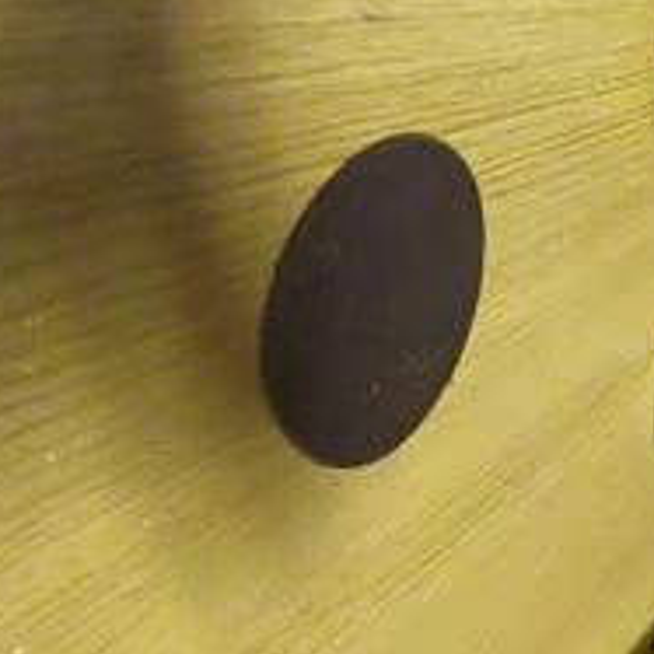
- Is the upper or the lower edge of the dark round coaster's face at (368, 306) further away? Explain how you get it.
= Normal (right, down, forward): x=0.72, y=0.31, z=-0.62
Result: lower
